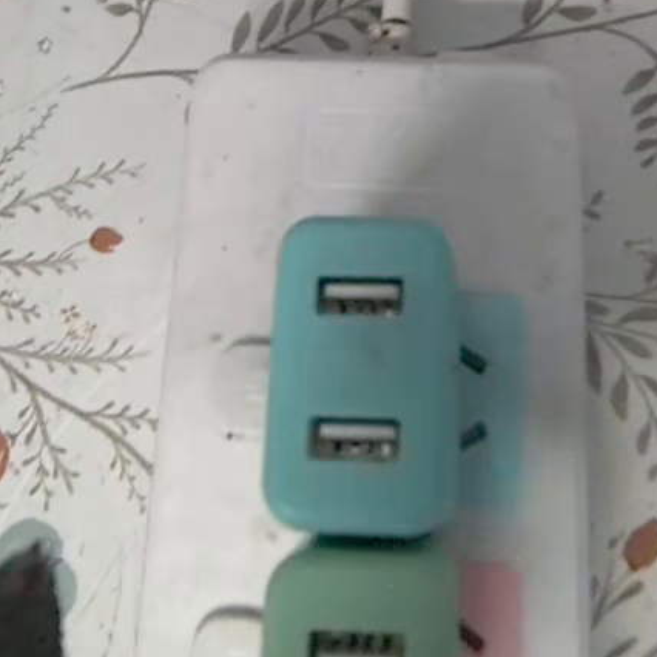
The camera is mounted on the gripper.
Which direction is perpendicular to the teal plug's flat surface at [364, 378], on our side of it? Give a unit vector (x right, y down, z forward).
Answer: (-0.15, -0.08, -0.99)
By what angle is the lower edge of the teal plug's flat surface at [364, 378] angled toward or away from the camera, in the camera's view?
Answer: Toward the camera by 2 deg
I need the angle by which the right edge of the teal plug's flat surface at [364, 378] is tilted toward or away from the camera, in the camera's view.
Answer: Toward the camera by 7 deg
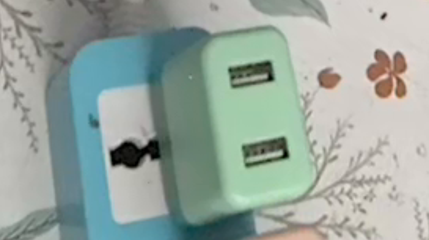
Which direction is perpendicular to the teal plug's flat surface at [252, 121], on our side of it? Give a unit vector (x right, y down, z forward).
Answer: (0.31, -0.13, -0.94)
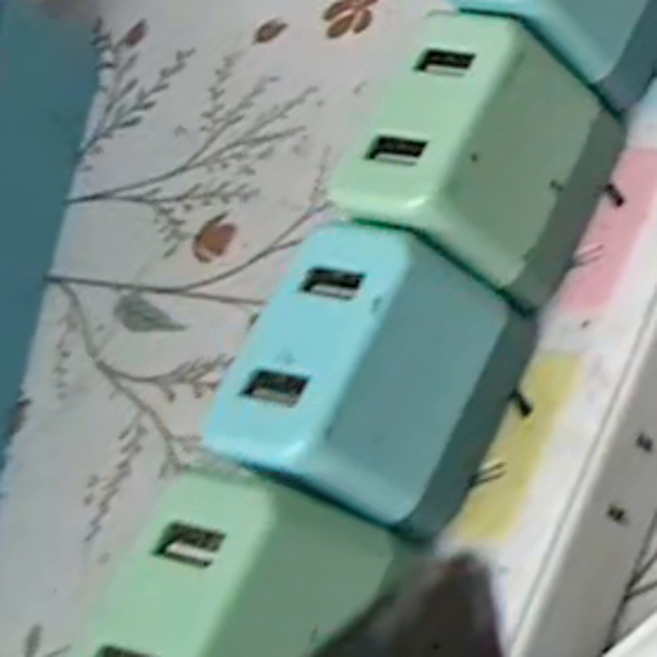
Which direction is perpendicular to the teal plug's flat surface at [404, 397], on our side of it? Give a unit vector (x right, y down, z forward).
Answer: (0.66, 0.19, -0.73)
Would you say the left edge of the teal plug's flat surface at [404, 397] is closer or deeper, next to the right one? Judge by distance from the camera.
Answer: Closer
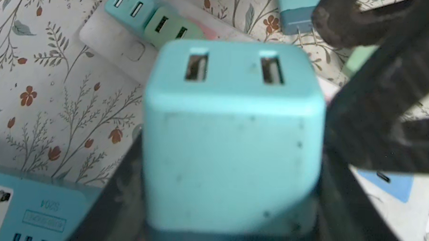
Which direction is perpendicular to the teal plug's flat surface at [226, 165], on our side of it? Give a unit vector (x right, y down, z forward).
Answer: (-0.06, 0.58, -0.81)
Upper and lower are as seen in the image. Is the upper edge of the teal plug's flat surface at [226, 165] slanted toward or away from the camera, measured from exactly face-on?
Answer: Toward the camera
